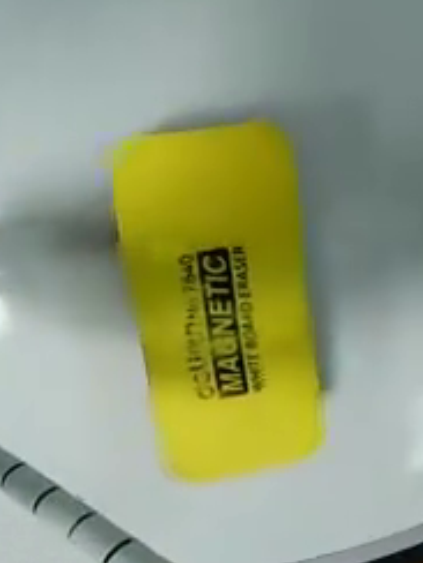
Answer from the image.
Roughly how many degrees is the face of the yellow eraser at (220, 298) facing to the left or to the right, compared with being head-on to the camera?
right by 7°
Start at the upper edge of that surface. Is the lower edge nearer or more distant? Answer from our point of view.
more distant
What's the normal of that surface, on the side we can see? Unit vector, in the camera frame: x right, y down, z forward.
[0.10, 0.27, -0.96]
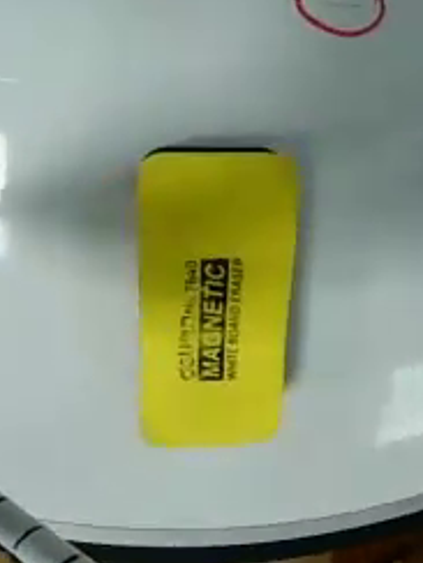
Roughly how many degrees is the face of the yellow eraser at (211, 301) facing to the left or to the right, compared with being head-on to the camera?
right by 4°
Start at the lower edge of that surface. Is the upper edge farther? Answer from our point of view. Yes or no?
no
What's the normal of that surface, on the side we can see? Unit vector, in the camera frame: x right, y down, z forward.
[0.07, 0.34, -0.94]
